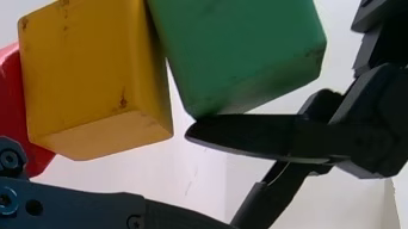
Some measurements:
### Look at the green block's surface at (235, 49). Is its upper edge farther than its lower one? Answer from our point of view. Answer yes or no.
yes

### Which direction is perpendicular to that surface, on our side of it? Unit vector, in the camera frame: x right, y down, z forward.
[-0.03, -0.08, -1.00]

